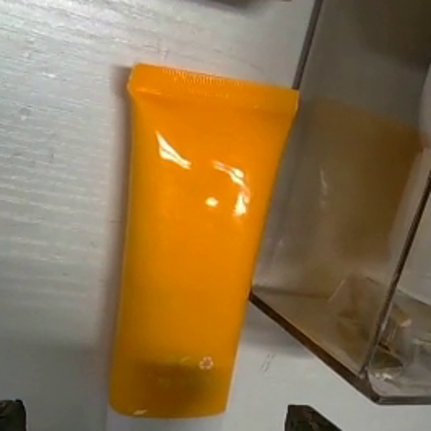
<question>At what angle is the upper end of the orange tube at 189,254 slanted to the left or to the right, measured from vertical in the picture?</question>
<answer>Right by 9°.</answer>
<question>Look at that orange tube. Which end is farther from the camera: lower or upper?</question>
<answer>Lower.</answer>
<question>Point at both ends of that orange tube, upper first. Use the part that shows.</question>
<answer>216,75 and 164,421</answer>
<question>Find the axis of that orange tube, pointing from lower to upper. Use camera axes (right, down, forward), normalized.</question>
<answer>(0.15, -0.99, -0.08)</answer>
